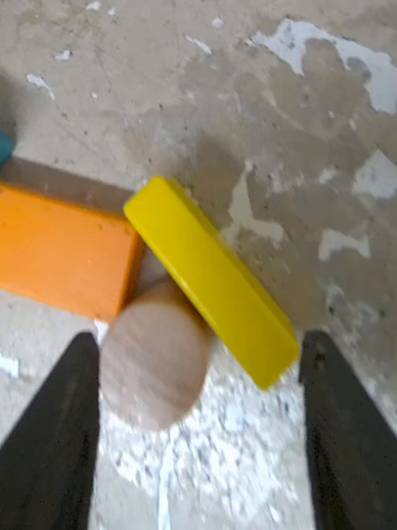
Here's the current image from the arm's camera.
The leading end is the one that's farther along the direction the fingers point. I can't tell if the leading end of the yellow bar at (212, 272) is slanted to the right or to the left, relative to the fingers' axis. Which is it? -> Left.
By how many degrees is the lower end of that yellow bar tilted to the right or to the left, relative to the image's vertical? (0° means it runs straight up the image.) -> 36 degrees right.
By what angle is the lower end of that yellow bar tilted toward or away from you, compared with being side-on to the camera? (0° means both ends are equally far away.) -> 2 degrees away.
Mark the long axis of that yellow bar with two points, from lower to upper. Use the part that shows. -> (286, 372) and (147, 183)
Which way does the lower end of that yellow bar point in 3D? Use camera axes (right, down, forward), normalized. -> x=0.64, y=0.77, z=0.00
